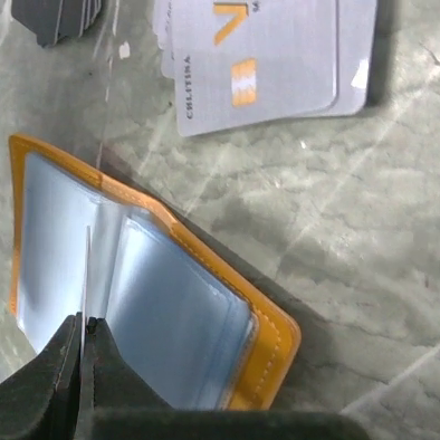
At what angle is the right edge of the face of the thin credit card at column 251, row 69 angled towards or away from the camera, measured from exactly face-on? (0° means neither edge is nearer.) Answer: 41° towards
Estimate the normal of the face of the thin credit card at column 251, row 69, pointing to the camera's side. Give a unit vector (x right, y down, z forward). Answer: (-0.69, 0.06, -0.72)
